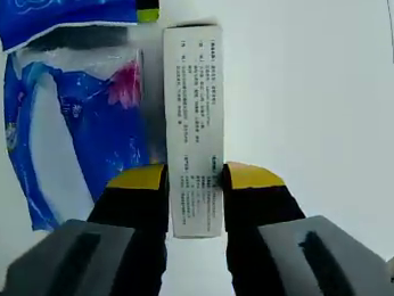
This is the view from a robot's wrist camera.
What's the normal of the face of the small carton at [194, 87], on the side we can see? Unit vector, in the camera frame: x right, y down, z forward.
x=-0.03, y=0.35, z=-0.94
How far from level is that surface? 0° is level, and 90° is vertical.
11°
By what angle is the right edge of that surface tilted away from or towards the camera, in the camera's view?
towards the camera by 3°
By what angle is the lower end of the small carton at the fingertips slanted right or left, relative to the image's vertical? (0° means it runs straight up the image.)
0°
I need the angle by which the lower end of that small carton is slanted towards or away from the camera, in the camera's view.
away from the camera by 15°
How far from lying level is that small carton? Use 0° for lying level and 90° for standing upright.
5°
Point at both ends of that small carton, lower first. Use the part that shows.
[194, 238] and [193, 22]
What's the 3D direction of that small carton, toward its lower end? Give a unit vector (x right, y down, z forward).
x=0.00, y=0.96, z=0.28
